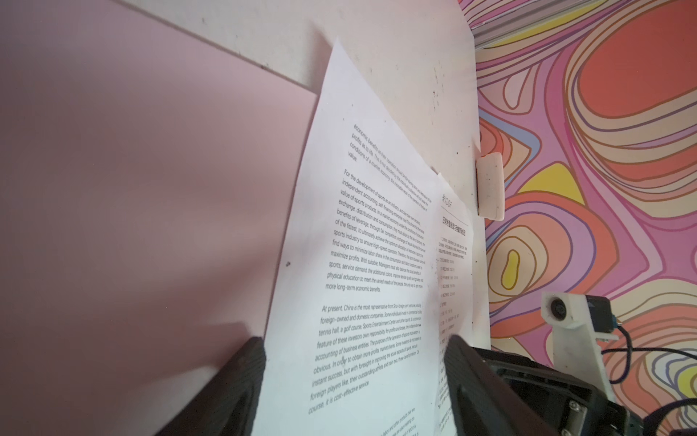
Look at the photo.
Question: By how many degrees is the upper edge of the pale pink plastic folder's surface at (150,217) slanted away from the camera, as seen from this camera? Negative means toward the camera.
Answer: 1

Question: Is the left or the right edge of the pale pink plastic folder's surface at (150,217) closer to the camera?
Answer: The left edge.

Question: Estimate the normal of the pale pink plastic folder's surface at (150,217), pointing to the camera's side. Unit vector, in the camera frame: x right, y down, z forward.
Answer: (0.79, -0.01, -0.61)

